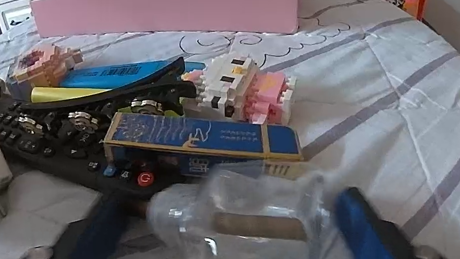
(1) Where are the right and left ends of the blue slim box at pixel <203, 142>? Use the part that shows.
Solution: <302, 147> and <105, 134>
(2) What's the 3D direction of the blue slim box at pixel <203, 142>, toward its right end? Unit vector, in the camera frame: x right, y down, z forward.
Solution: x=1.00, y=0.06, z=0.01
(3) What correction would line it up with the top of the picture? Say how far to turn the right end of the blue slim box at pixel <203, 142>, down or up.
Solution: turn it up by 4 degrees
